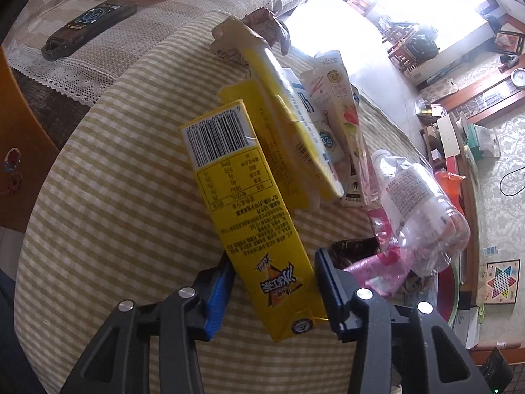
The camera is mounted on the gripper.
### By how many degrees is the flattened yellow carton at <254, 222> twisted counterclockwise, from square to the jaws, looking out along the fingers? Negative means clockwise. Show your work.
Ends: upper <211, 108>; lower <302, 333>
Axis, lower to upper (right, down, forward): x=-0.37, y=-0.93, z=0.01
Fingers: x=0.05, y=-0.25, z=0.97
Result: 22

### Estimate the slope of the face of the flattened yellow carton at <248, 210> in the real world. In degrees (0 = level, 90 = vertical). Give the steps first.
Normal (right, down, forward): x=0.01, y=-0.01, z=-1.00
Up: x=0.39, y=-0.27, z=-0.88
Result: 28 deg

